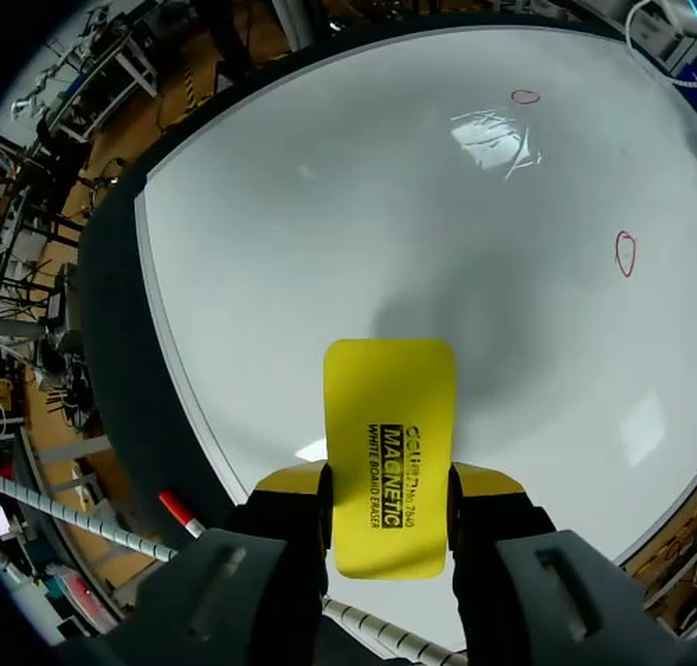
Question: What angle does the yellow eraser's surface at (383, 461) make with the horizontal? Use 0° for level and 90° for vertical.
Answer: 2°.

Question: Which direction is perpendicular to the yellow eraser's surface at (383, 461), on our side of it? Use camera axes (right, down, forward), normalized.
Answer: x=-0.18, y=-0.11, z=-0.98

